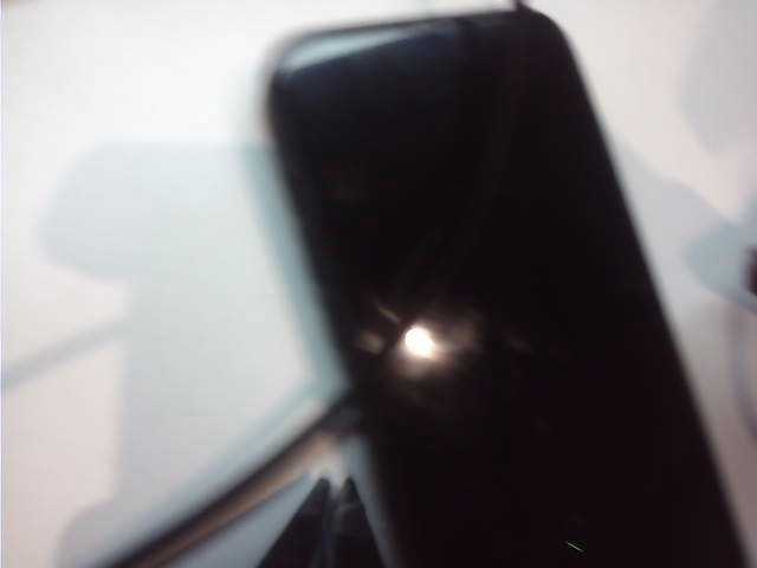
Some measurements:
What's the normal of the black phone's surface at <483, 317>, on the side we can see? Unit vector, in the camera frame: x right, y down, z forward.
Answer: x=0.35, y=-0.16, z=-0.92
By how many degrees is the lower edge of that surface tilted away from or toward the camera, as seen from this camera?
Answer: Toward the camera by 7 degrees.
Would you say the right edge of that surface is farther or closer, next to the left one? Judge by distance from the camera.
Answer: Farther.
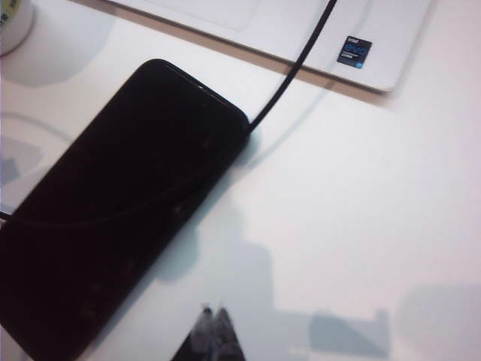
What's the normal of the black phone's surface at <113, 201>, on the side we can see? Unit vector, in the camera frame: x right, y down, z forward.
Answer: x=-0.13, y=-0.23, z=-0.96
